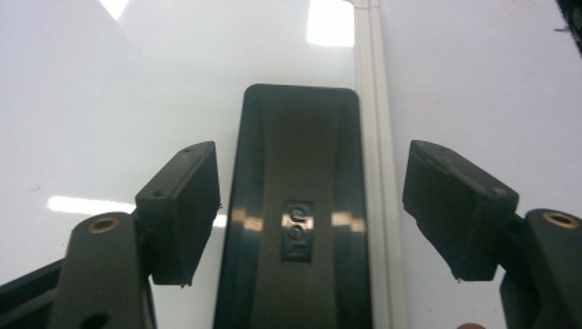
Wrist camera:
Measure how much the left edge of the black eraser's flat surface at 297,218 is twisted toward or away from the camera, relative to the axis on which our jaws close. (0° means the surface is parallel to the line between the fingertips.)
Toward the camera by 1 degree

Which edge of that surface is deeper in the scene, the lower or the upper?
The upper edge

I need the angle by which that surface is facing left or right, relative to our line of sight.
Right by 2 degrees

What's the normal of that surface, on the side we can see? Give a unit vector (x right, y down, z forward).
[0.02, -0.42, -0.91]

